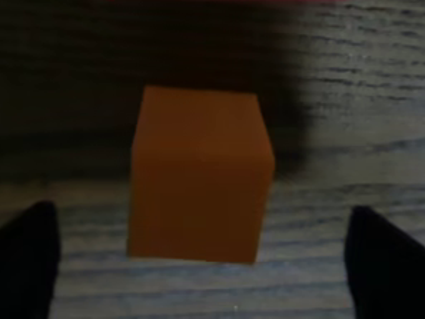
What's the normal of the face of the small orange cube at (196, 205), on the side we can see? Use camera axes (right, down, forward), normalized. [0.05, 0.51, -0.86]
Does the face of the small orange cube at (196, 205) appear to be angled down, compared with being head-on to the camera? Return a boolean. True
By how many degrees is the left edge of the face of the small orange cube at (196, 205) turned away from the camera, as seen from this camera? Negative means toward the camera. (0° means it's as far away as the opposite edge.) -1
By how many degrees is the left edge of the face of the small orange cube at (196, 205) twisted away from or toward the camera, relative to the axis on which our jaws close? Toward by 5°.
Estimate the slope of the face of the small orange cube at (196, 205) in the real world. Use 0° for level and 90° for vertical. 2°.
